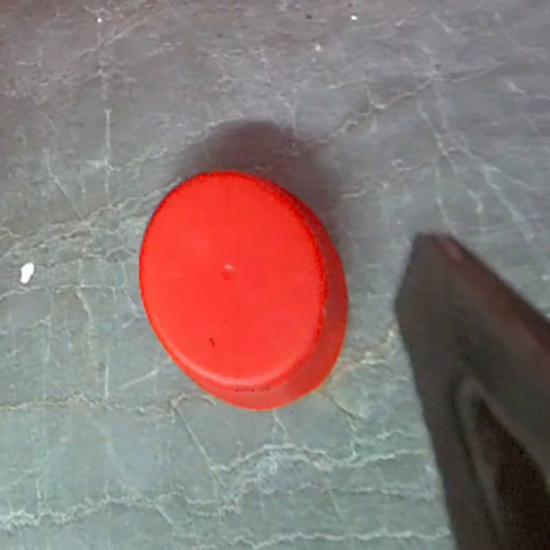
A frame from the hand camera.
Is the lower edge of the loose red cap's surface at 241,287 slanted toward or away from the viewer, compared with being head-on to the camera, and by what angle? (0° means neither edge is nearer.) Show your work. Normal (right, down, forward): [-0.10, -0.08, -0.99]
Result: 4° toward.
